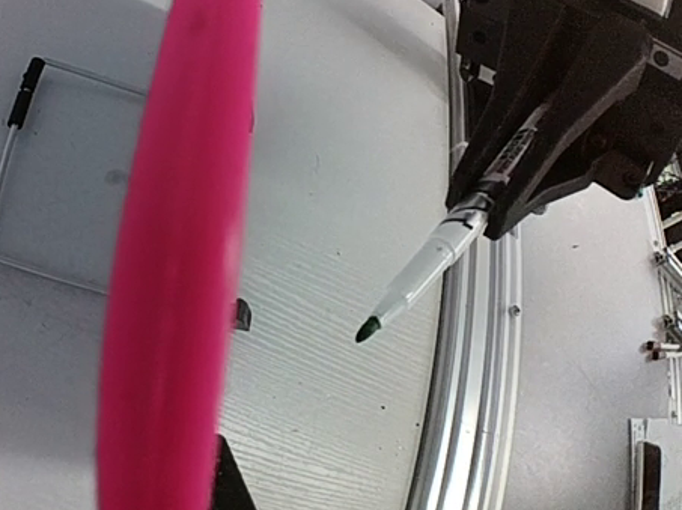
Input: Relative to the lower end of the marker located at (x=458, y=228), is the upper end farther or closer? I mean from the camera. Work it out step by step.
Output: Ends: upper (x=548, y=104); lower (x=358, y=342)
Axis, lower to upper (right, down, forward): [0.65, -0.63, 0.43]
Result: farther
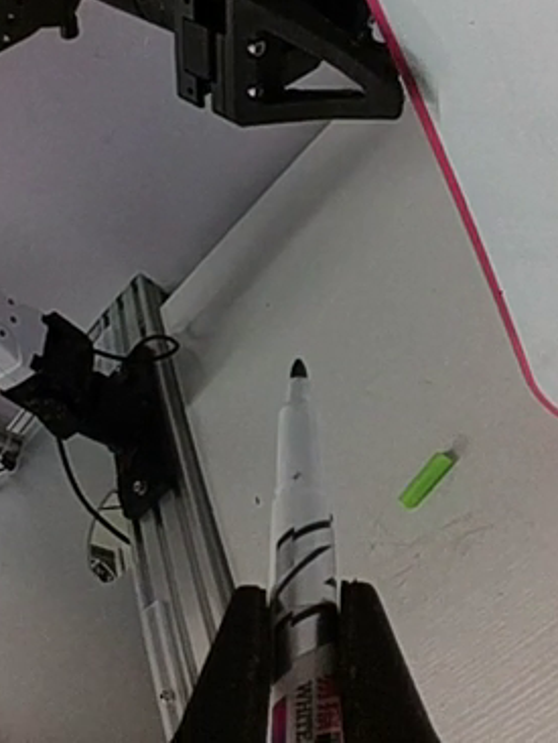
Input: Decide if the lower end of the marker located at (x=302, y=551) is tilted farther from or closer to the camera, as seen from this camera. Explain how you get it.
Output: Ends: lower (x=307, y=742); upper (x=297, y=360)
Axis, upper to lower (right, down, forward): [-0.01, 0.64, -0.77]
Result: closer
